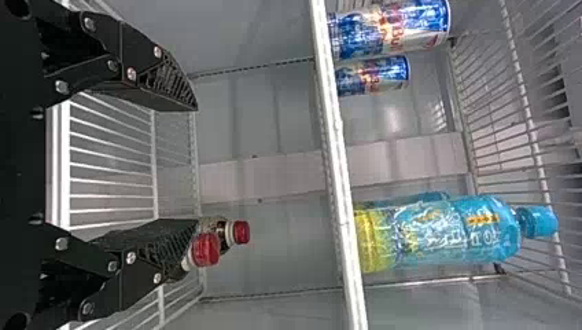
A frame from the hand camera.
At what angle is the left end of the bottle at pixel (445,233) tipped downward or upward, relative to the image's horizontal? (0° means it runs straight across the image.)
6 degrees down

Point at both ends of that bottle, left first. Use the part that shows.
(357,243) and (557,221)

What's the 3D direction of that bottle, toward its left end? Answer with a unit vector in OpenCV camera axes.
(-0.99, 0.12, 0.07)

